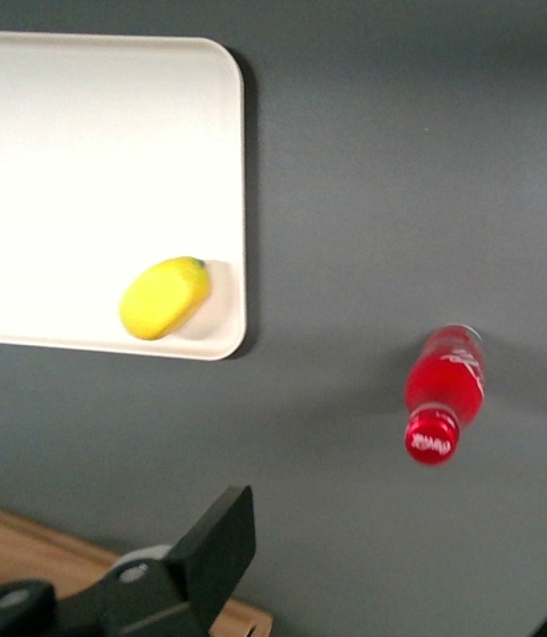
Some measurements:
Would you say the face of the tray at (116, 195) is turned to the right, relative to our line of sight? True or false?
False
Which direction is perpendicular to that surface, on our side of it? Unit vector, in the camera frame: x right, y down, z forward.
[-0.38, 0.18, -0.91]
